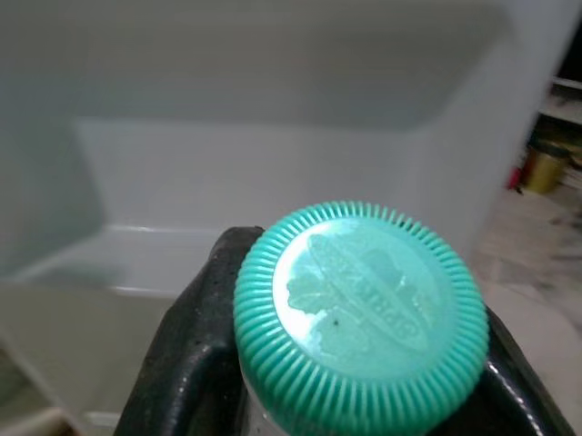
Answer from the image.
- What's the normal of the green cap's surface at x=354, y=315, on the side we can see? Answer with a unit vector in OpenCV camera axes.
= (0.10, -0.44, -0.89)
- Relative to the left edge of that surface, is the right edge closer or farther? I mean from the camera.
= farther
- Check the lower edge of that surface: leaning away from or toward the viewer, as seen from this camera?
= toward the viewer
